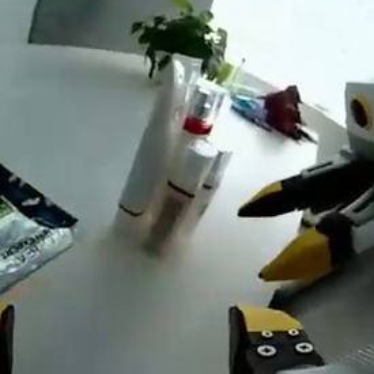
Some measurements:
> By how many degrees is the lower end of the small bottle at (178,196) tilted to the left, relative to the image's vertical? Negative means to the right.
23
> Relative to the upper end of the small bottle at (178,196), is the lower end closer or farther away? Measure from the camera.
Farther away.
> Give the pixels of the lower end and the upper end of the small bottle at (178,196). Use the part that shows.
(153,252) and (202,139)
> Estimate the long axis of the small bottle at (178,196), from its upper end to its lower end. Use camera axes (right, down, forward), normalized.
[-0.36, 0.84, 0.41]
